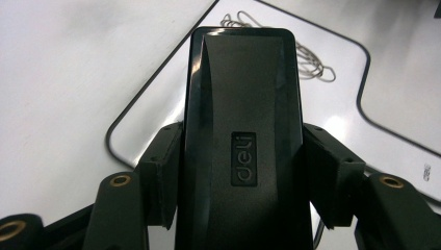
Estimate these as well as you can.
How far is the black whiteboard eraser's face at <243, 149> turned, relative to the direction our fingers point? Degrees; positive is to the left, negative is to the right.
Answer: -2
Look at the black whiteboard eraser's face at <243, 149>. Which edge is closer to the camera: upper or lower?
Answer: Lower
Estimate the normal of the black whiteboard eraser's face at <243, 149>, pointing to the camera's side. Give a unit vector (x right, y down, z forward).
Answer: x=0.03, y=-0.30, z=-0.95
